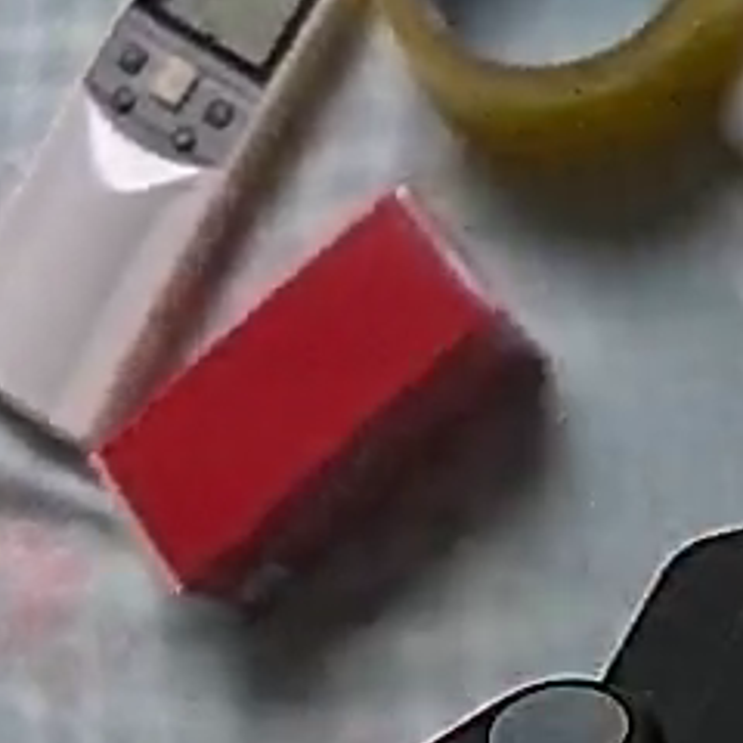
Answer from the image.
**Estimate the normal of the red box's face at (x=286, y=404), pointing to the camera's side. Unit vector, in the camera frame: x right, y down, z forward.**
(-0.35, -0.21, -0.91)

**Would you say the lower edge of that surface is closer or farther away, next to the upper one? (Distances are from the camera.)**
Closer

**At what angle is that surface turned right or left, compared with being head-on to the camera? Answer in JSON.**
{"direction": "left", "degrees": 23}

